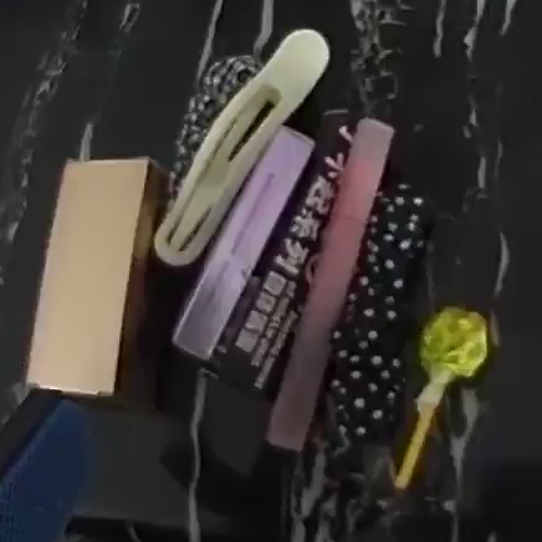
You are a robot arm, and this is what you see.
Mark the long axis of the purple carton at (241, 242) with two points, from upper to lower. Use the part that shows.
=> (298, 131) and (185, 354)
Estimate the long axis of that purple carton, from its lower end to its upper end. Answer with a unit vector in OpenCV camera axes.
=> [0.45, -0.89, 0.08]
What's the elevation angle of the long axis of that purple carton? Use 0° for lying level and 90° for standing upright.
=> 3°
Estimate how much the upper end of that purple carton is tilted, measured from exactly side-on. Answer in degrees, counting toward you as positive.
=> -6
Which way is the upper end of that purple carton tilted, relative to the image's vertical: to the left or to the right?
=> right
